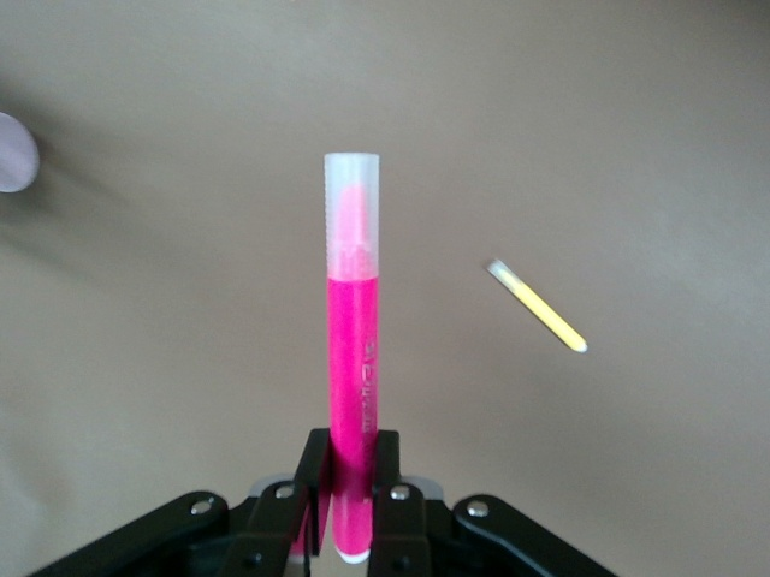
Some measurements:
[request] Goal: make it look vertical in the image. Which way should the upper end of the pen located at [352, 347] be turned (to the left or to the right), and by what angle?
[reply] turn it right by 1°
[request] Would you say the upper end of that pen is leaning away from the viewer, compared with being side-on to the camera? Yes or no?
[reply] no
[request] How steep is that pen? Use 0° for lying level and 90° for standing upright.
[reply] 1°
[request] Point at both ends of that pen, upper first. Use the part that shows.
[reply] [350, 153] and [355, 561]
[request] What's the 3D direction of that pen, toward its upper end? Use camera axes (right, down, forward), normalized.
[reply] (0.00, -0.98, -0.21)
